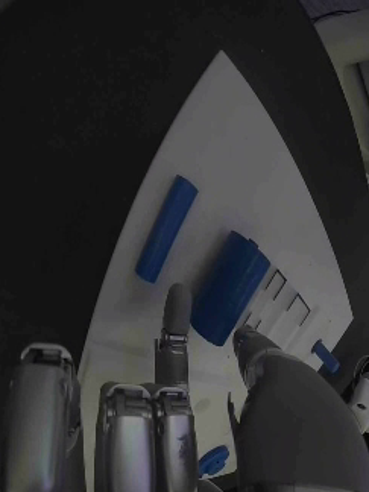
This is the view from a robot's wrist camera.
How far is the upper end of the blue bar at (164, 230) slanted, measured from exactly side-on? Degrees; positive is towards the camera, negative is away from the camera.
2

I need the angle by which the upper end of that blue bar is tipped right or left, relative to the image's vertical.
right by 25°

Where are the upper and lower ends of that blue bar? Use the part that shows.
(188, 181) and (143, 279)

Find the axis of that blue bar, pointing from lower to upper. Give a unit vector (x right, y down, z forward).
[0.51, -0.86, -0.04]

